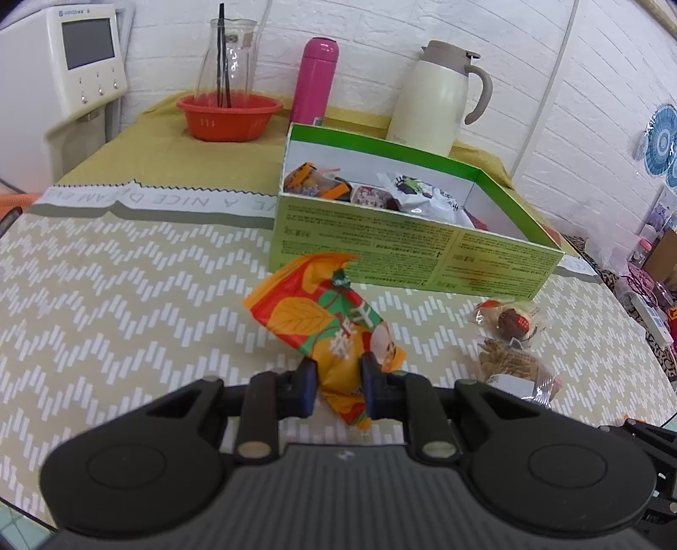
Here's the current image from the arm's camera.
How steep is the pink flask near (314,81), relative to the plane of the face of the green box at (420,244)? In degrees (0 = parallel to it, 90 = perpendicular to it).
3 deg
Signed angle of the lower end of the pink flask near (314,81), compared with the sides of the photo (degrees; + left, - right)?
13
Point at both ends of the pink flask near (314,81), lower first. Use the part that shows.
(304,125) and (325,37)
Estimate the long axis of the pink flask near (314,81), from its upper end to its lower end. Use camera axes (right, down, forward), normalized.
[-0.21, 0.78, 0.59]
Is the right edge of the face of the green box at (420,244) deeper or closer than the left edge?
Deeper
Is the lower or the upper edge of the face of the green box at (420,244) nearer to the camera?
Upper
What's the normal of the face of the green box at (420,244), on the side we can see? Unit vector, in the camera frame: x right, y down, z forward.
[0.09, 0.66, -0.74]
